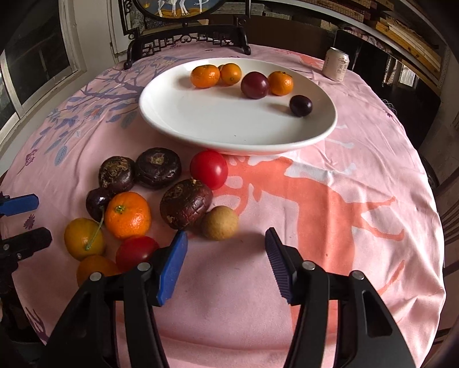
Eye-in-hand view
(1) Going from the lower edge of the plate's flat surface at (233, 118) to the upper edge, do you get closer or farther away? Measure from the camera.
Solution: Farther away
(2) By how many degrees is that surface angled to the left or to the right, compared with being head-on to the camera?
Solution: 4° to the right
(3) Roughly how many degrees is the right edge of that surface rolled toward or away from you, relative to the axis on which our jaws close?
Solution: 1° away from me
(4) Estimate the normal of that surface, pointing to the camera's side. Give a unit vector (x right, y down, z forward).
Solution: x=0.03, y=-0.56, z=-0.83
